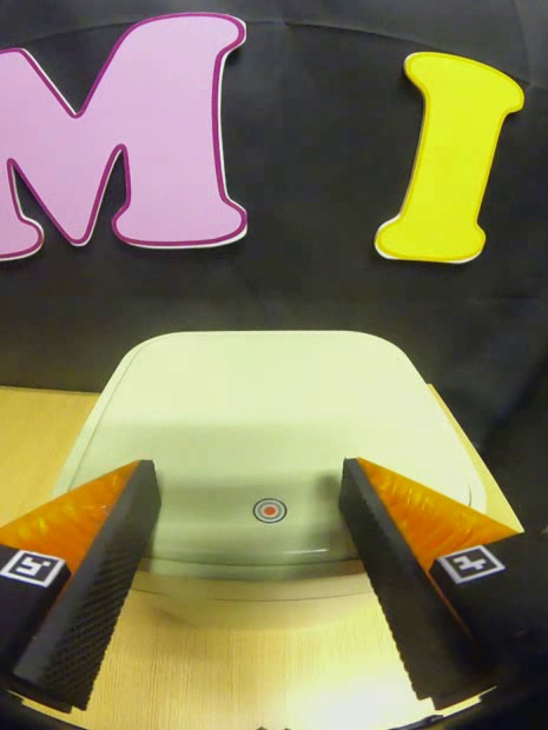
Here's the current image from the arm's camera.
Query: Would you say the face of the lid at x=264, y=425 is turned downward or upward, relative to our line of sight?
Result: Up
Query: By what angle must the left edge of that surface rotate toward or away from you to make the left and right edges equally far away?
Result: Turn it away from me by 1 deg
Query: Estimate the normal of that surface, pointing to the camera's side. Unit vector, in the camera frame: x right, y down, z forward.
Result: x=0.02, y=-0.83, z=-0.56
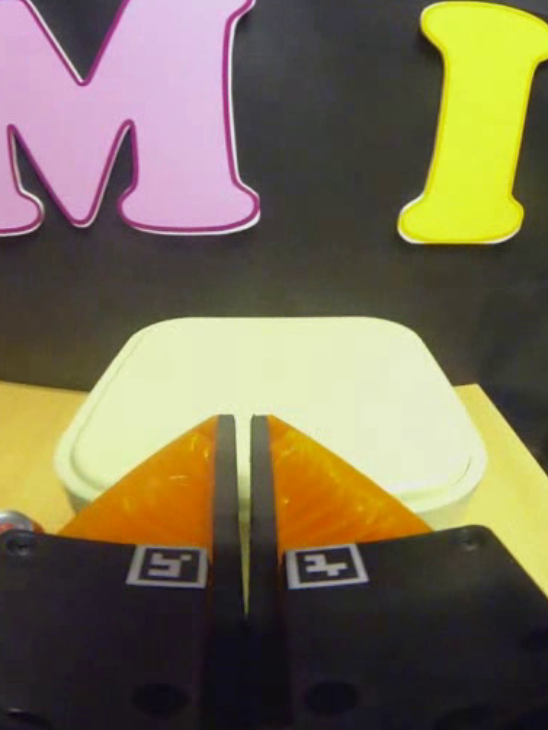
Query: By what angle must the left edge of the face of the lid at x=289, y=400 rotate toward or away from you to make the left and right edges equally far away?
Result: Turn it away from me by 2 deg
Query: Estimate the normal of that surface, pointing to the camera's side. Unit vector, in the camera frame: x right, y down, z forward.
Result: x=0.01, y=-0.85, z=-0.53
